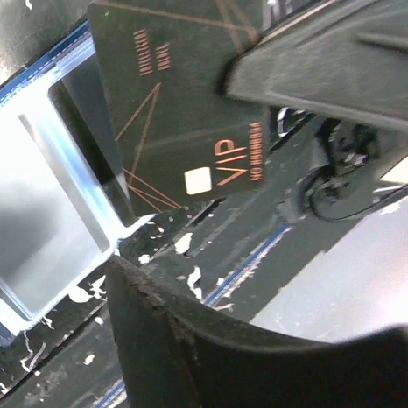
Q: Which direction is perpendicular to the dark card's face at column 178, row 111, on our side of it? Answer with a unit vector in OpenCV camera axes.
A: x=0.25, y=0.54, z=-0.80
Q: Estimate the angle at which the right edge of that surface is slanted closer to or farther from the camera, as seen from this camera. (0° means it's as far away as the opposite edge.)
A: 14° farther
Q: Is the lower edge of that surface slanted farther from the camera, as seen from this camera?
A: yes
